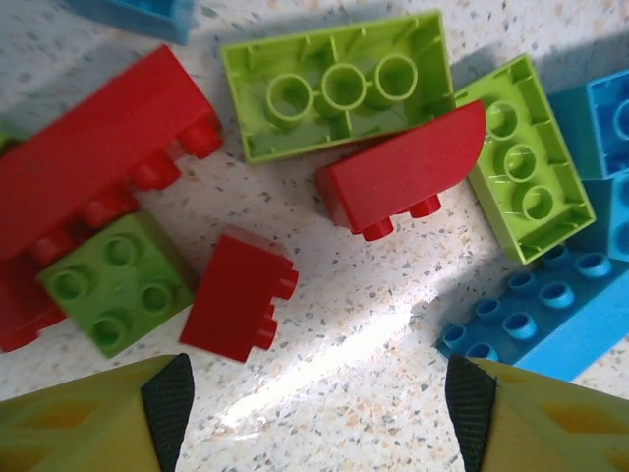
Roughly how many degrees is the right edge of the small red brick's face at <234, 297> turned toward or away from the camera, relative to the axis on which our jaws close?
8° away.
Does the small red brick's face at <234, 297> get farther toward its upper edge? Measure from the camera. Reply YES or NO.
NO
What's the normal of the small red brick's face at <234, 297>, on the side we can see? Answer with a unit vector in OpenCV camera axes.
(0.12, 0.08, -0.99)
